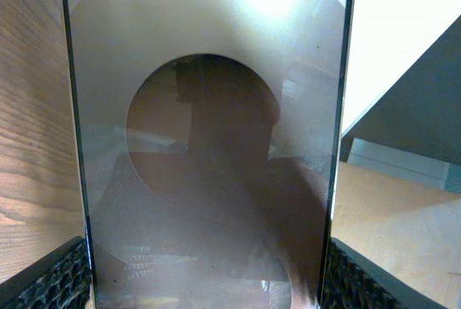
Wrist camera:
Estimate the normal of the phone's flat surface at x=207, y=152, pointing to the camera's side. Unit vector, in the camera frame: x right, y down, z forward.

x=0.09, y=0.22, z=-0.97

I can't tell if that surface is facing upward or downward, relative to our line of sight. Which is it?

Down

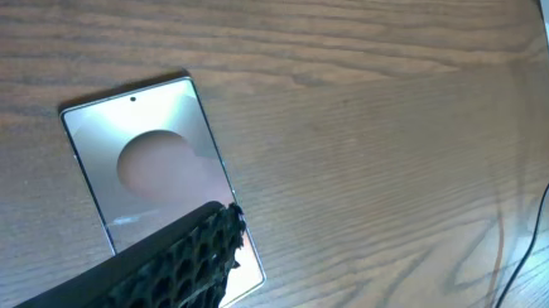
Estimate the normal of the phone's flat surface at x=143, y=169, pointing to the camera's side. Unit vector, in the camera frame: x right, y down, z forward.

x=0.43, y=0.07, z=-0.90

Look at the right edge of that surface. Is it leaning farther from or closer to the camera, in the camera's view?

Farther

